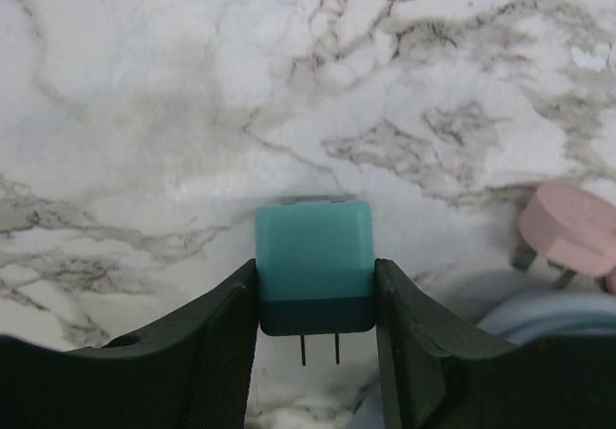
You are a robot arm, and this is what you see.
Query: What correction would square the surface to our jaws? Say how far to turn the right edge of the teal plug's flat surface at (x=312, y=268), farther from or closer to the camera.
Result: turn it closer to the camera by 1 deg
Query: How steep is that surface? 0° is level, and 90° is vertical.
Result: 7 deg
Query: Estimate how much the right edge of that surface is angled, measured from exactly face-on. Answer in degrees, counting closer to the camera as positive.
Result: 2
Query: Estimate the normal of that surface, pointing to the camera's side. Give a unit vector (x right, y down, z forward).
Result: [-0.06, 0.01, -1.00]
